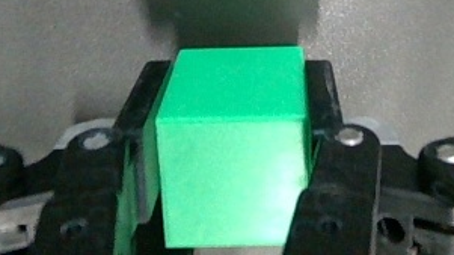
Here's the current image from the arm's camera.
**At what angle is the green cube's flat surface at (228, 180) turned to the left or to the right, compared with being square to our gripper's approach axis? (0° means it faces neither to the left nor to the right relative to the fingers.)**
1° right.

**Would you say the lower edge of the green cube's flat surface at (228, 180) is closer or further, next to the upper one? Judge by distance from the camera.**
Further.

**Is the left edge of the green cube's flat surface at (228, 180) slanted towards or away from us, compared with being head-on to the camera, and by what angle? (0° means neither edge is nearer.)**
4° away.

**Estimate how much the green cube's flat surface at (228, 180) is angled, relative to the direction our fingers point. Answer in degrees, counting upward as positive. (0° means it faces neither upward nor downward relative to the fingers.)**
-1

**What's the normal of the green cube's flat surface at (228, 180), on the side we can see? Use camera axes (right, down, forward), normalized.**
(-0.07, 0.46, -0.89)

